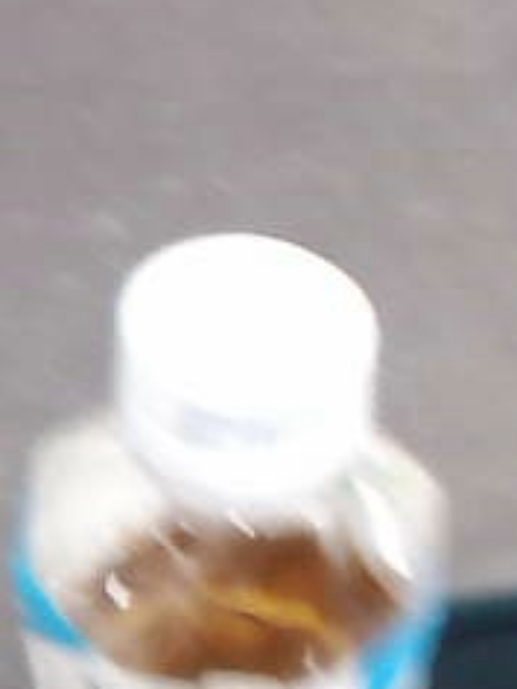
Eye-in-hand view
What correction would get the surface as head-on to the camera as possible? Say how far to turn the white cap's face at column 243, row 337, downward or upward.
Turn it 40 deg down
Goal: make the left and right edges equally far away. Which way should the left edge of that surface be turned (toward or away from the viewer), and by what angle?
Turn it 6 deg away from the viewer
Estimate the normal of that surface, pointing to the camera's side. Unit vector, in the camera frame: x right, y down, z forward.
(0.09, -0.64, -0.76)
